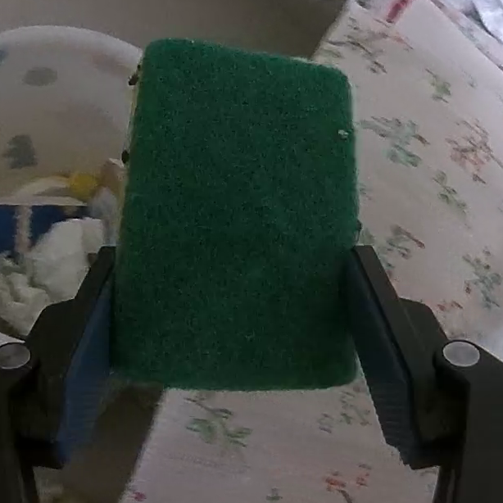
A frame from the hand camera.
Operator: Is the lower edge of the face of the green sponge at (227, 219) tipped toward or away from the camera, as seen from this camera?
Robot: Toward the camera.
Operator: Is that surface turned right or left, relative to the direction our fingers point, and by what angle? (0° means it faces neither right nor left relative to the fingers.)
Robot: Right by 11 deg.
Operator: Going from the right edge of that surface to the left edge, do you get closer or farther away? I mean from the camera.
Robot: Closer.
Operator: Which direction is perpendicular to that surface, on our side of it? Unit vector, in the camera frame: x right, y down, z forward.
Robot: [0.19, -0.09, -0.98]
